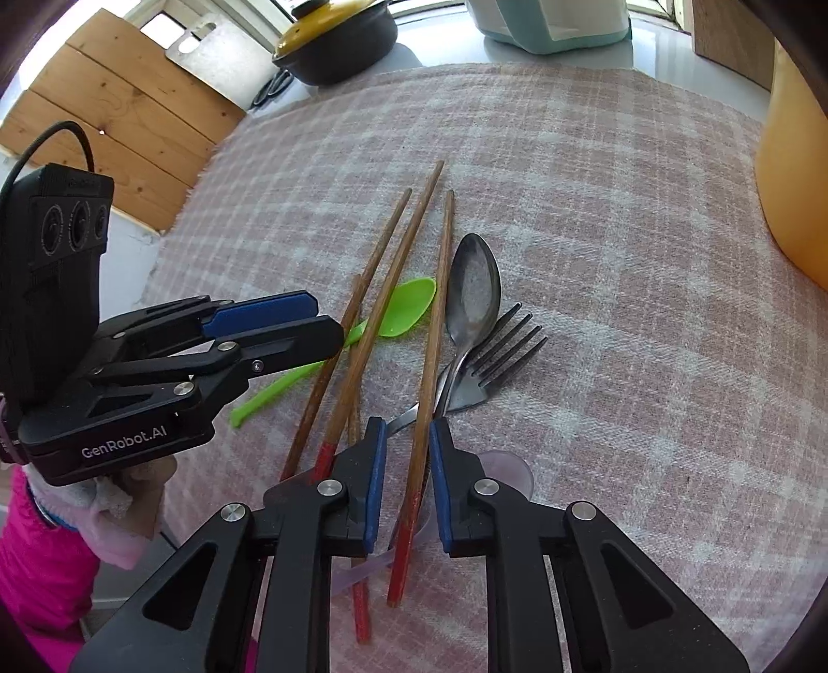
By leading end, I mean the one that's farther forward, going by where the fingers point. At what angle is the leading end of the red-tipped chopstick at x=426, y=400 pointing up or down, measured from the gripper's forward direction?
62 degrees up

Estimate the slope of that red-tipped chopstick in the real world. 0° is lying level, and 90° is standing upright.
2 degrees

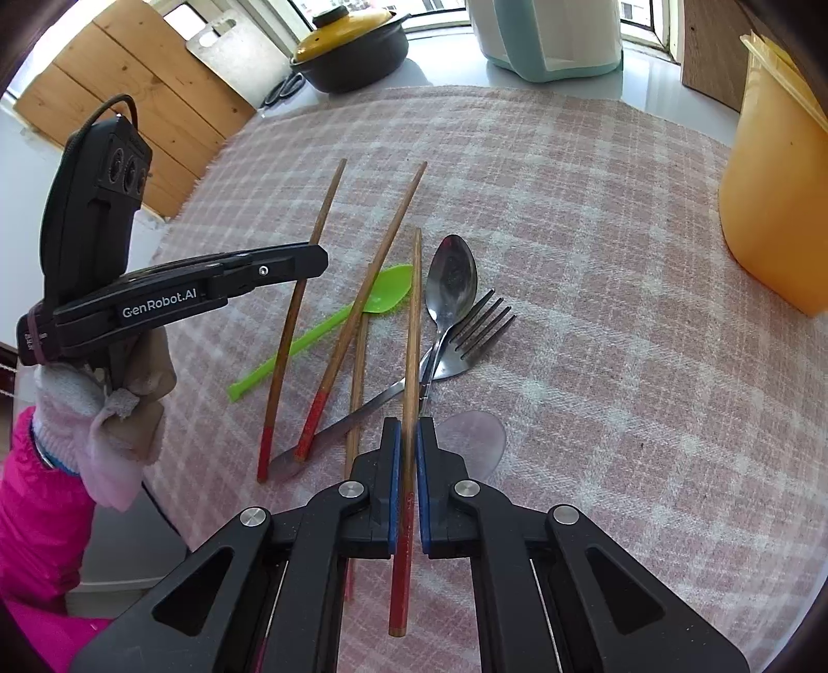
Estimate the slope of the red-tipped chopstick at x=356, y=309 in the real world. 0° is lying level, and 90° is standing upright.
1 degree

